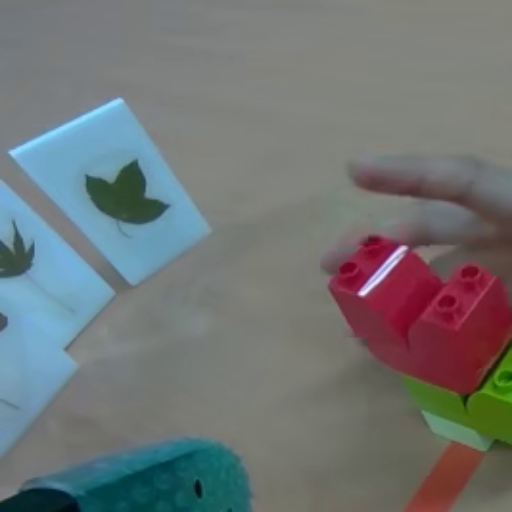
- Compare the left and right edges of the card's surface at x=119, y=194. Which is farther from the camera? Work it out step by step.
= Normal (right, down, forward): x=0.53, y=0.37, z=-0.77
Result: The right edge.
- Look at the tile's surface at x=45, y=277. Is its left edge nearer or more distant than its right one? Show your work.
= Normal (right, down, forward): x=0.73, y=0.16, z=-0.66
Result: Nearer.
